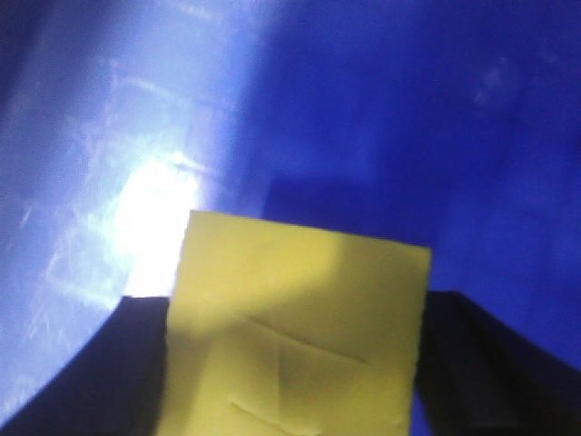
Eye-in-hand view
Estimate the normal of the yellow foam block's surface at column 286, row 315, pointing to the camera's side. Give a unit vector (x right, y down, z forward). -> x=-0.01, y=-0.16, z=-0.99
